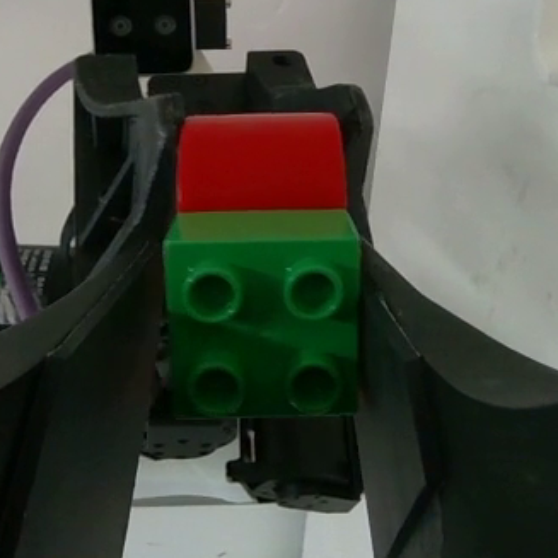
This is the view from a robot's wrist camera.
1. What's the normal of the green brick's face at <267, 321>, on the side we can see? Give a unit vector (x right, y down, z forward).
(-0.01, 0.30, -0.95)
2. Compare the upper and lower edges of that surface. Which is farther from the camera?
the lower edge
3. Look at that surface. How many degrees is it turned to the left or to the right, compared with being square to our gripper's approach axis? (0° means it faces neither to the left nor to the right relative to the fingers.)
1 deg to the left
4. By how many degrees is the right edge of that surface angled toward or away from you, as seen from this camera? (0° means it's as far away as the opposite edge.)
1 deg toward me
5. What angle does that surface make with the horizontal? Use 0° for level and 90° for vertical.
81 deg
